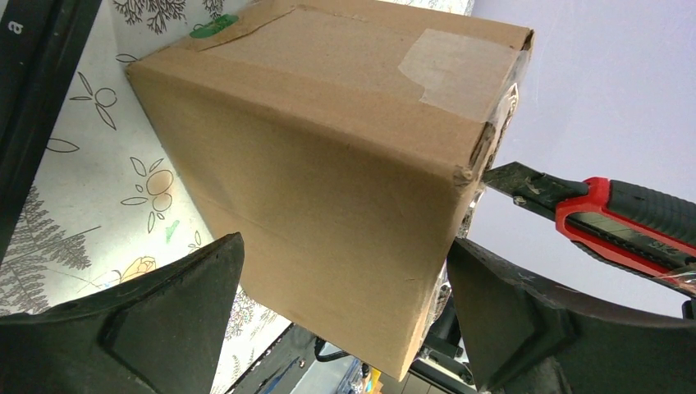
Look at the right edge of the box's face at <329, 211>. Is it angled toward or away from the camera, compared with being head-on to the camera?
Toward the camera.
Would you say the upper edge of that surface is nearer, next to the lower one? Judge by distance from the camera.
Yes.
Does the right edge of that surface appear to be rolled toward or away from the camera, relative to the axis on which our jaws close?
Toward the camera.
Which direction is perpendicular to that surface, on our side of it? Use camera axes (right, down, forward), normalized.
(-0.48, 0.65, -0.59)
